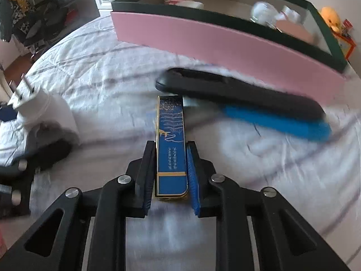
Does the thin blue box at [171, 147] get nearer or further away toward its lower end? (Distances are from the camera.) Nearer
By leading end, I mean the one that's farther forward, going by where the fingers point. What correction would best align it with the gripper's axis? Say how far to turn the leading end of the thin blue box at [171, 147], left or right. Turn it left by 1 degree
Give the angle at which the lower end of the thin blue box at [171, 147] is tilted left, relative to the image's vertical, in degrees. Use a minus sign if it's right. 1
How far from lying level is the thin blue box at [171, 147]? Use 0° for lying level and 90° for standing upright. 3 degrees
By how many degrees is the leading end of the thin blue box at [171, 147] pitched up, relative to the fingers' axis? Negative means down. 34
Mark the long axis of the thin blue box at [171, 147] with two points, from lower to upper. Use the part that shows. [170, 199] and [171, 95]
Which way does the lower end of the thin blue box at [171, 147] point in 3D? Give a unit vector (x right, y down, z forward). x=0.02, y=0.86, z=-0.50
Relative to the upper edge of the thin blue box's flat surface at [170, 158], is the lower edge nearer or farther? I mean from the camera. Nearer
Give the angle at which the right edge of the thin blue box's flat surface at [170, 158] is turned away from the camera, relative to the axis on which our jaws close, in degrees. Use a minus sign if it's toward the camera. 1
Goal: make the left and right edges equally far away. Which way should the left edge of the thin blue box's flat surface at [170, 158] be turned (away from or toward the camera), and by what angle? Turn it away from the camera by 2 degrees
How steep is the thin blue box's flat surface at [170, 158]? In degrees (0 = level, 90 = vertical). 6 degrees
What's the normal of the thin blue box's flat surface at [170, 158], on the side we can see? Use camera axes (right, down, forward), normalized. x=0.08, y=-0.50, z=-0.86
